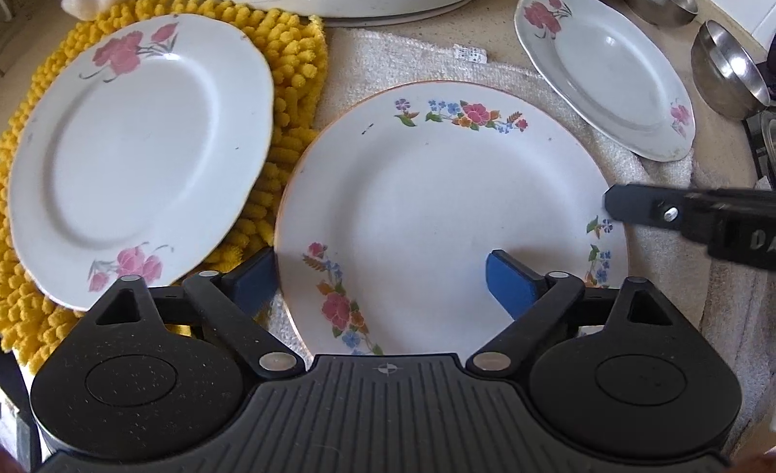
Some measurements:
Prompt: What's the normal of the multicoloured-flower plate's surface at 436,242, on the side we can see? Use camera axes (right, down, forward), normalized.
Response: x=0.13, y=-0.27, z=-0.95

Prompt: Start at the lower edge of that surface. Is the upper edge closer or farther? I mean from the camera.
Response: Farther.

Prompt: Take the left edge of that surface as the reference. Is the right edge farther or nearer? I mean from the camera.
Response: Farther.

